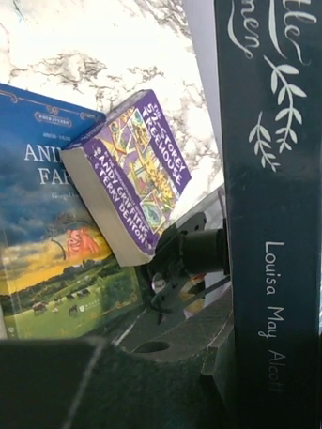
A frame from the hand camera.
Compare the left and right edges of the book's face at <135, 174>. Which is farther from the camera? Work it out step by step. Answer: Normal (right, down, forward): [0.89, -0.17, -0.42]
Result: Right
